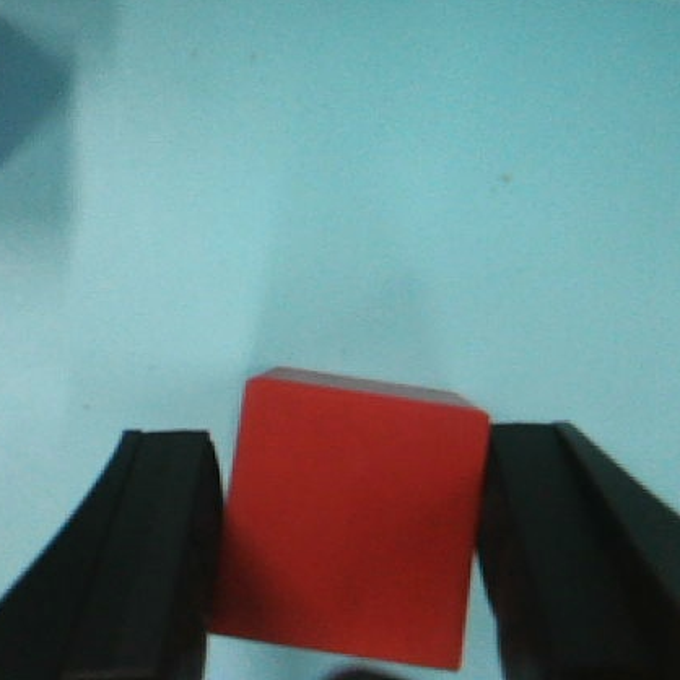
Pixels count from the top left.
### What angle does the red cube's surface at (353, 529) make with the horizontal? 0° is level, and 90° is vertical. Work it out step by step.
Normal (right, down, forward): [0.04, 0.00, -1.00]
Up: [0.01, 0.01, -1.00]
Result: 2°

